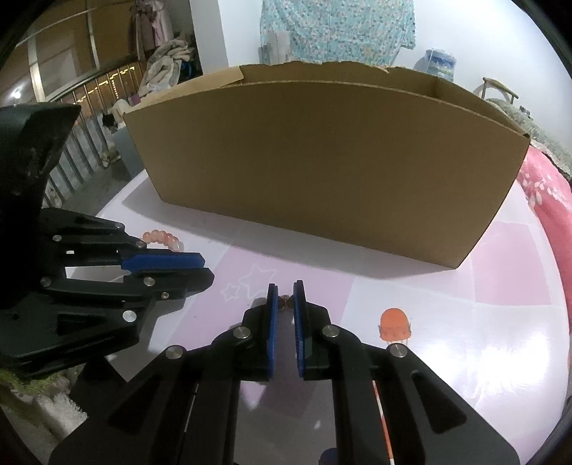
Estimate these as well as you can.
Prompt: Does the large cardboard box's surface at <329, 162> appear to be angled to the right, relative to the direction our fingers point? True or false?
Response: false

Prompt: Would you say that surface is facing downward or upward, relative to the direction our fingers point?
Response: downward

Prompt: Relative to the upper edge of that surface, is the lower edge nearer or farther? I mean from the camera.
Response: farther

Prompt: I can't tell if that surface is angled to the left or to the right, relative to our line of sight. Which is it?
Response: to the left

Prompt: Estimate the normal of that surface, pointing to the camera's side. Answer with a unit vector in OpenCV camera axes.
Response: [-0.36, 0.75, -0.56]

